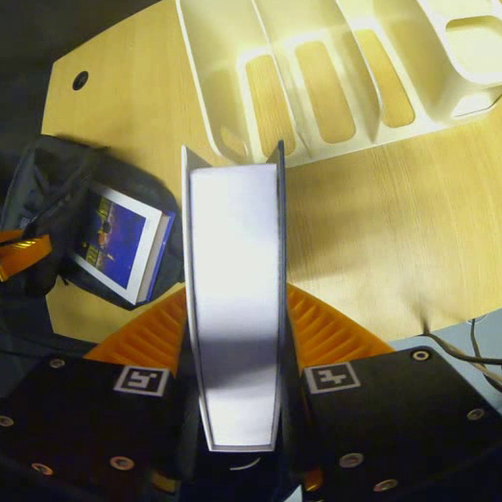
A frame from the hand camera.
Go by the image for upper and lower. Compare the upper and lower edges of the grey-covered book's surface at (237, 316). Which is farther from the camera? the lower edge
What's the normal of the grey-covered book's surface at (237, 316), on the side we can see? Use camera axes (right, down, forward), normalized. (0.04, 0.13, -0.99)
